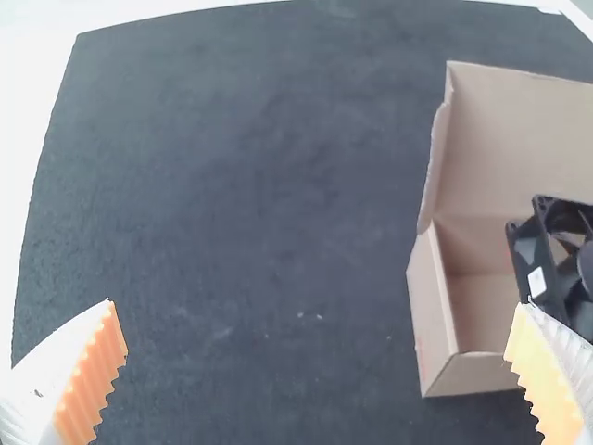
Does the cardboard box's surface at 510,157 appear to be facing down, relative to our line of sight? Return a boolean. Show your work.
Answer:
Normal (right, down, forward): x=0.01, y=0.39, z=-0.92
Result: True
